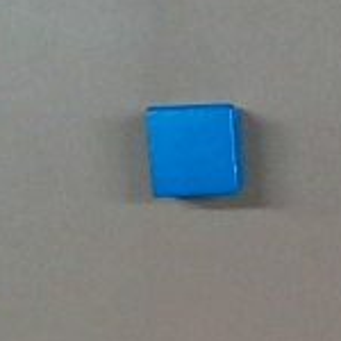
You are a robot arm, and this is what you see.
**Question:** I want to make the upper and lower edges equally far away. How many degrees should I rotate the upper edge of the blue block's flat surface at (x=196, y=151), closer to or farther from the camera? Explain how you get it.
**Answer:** Normal (right, down, forward): [-0.17, 0.06, -0.98]
Result: Turn it farther from the camera by 2 degrees.

